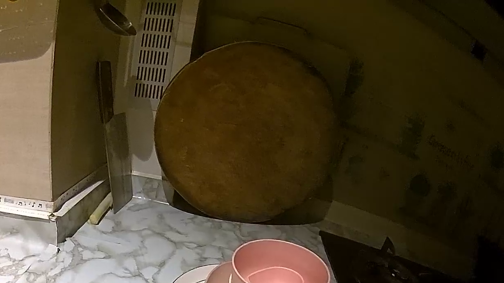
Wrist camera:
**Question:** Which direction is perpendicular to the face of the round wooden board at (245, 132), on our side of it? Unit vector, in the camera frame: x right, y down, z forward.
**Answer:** [0.26, 0.28, -0.92]

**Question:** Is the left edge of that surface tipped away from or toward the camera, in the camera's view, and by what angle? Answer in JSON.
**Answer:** {"direction": "toward", "degrees": 15}

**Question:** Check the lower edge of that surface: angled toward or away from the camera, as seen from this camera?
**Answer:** away

